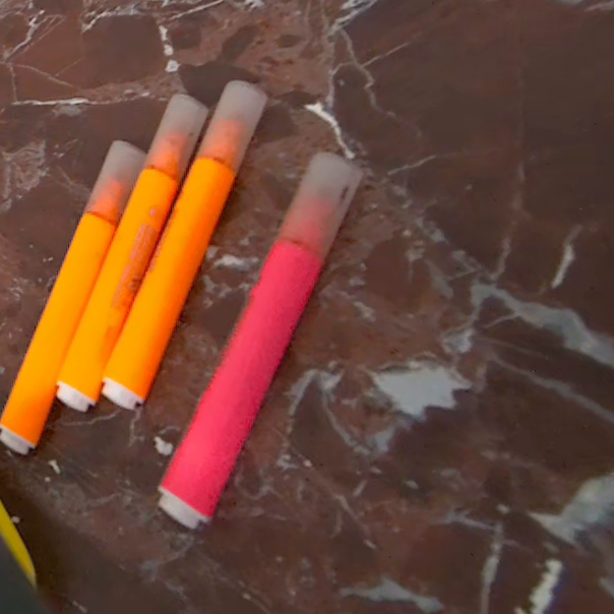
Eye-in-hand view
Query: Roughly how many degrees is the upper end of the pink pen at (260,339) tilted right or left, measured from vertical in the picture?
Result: 25 degrees right
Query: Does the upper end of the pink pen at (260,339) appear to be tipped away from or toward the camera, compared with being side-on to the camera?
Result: Away
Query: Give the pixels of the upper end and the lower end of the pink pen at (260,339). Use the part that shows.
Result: (343,157) and (176,521)
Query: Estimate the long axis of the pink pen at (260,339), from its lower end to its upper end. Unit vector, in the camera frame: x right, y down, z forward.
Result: x=0.41, y=-0.88, z=0.24
